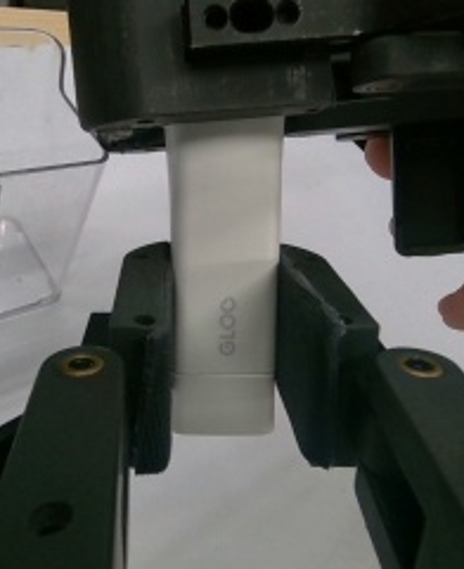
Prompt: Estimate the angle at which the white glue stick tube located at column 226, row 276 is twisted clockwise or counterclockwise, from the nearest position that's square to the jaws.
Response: 0 degrees

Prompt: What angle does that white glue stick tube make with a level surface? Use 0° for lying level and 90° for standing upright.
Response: 50 degrees

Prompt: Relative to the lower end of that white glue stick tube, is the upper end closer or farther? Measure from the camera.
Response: closer

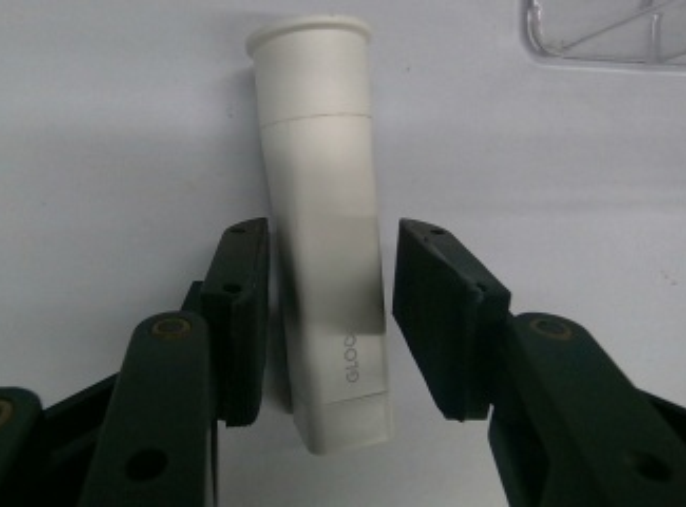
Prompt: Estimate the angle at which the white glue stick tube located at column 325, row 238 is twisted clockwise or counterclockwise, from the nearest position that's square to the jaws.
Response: counterclockwise by 5 degrees

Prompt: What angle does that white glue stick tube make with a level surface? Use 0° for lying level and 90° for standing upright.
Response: 2 degrees

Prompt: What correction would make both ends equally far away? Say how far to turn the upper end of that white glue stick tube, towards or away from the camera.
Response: turn it away from the camera by 6 degrees

